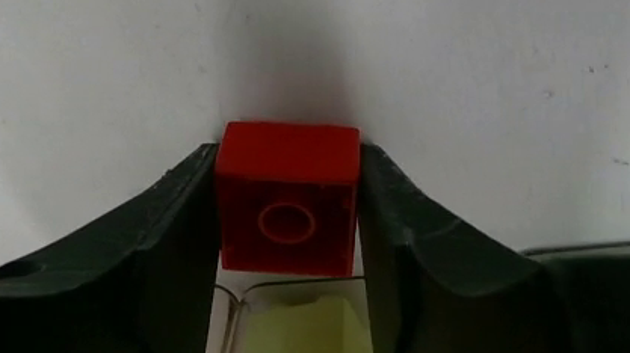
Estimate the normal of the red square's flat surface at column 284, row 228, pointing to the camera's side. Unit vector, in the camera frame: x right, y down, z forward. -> (-0.09, 0.60, -0.79)
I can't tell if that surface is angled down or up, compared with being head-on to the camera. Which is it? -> down
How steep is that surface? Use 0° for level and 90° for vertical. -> 4°
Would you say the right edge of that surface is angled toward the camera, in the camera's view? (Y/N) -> Y
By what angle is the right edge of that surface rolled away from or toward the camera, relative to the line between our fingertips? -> toward the camera by 5°
